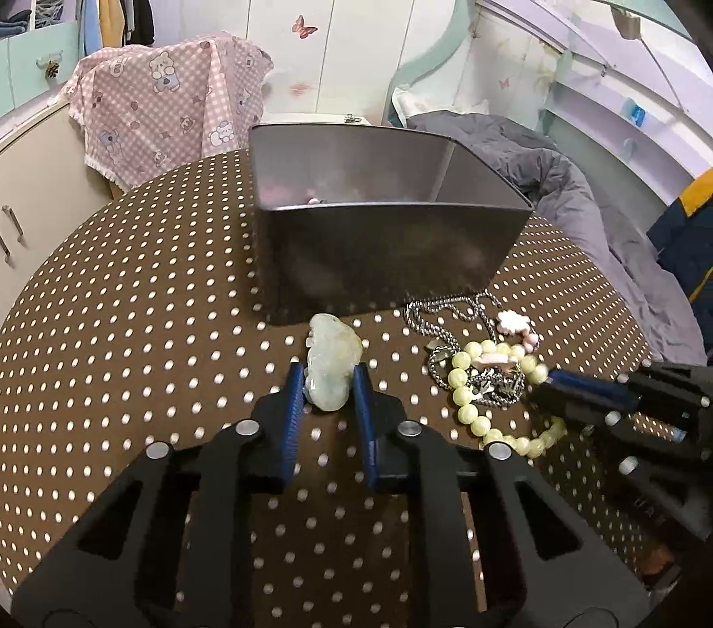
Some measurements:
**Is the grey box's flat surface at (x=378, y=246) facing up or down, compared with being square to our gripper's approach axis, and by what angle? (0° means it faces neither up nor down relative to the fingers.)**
37° down

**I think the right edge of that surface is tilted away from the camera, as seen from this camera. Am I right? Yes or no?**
yes

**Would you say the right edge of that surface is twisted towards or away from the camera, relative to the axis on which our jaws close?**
away

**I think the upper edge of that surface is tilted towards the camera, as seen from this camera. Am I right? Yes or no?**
yes

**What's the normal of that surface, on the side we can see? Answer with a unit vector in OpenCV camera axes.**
(0.29, 0.79, -0.53)

